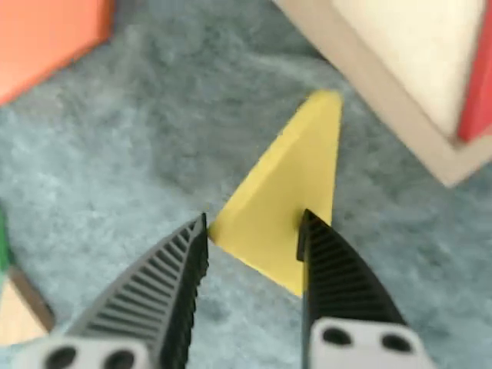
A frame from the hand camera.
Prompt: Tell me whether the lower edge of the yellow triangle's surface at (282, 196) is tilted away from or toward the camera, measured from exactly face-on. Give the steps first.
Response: Normal (right, down, forward): [0.50, 0.31, -0.81]
Result: Away

